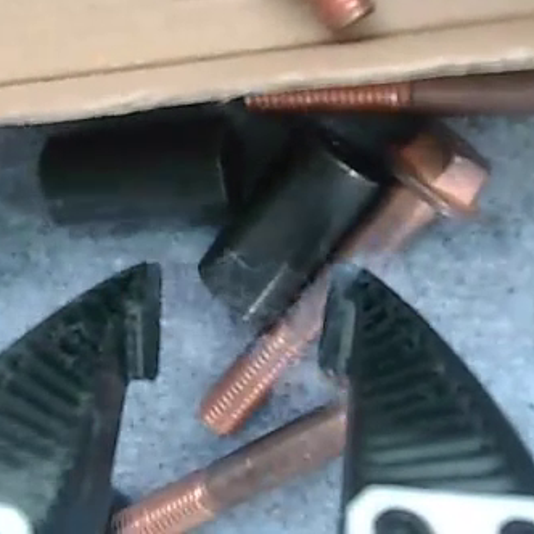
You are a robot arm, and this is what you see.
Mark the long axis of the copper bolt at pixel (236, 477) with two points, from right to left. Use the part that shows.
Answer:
(355, 426) and (111, 530)
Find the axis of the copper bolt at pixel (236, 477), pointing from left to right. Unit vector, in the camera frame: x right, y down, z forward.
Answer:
x=0.81, y=-0.44, z=-0.38
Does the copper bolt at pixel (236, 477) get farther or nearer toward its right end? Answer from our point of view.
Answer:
Nearer
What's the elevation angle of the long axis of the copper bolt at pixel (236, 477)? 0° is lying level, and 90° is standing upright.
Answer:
4 degrees
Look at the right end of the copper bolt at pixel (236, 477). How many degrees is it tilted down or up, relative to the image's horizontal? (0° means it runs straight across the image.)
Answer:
Up by 23 degrees
